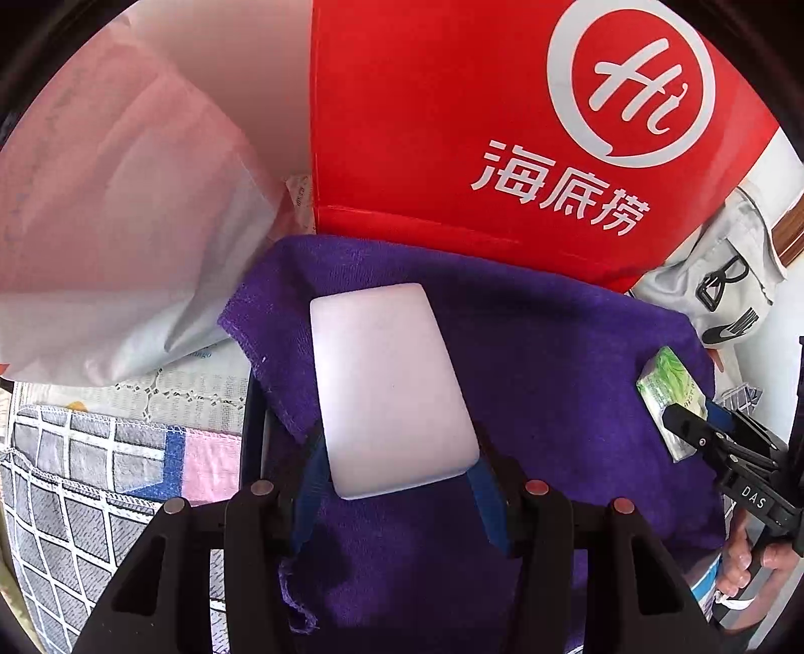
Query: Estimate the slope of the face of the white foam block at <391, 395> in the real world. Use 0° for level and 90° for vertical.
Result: 11 deg
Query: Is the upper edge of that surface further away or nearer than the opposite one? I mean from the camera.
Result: Further away
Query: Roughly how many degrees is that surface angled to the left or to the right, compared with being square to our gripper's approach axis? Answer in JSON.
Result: {"direction": "right", "degrees": 2}
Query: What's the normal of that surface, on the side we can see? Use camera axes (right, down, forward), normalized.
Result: [0.05, -0.54, -0.84]
